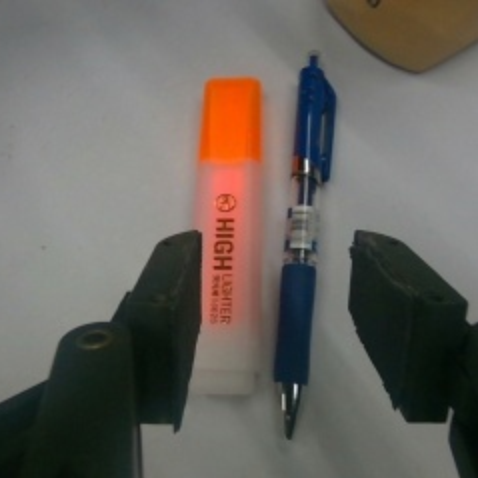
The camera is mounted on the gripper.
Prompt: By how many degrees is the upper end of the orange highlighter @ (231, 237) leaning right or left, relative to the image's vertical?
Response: Left by 1°.

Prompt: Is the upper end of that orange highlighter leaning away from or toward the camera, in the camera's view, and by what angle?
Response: Away by 24°.

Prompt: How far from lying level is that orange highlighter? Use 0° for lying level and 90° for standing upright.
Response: 0°.

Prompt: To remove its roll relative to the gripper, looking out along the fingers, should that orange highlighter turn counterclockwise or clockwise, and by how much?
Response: Turn it clockwise by 1°.

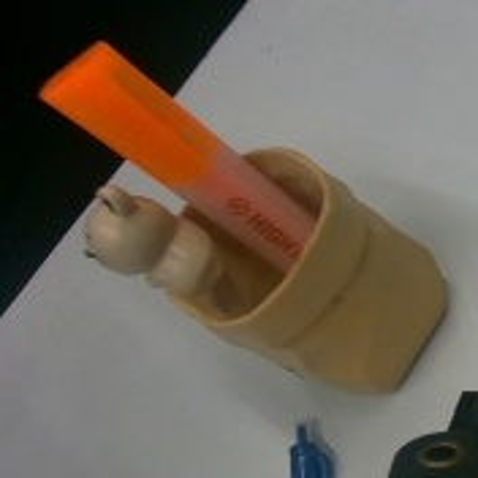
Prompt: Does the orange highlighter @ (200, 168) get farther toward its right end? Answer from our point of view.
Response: Yep.

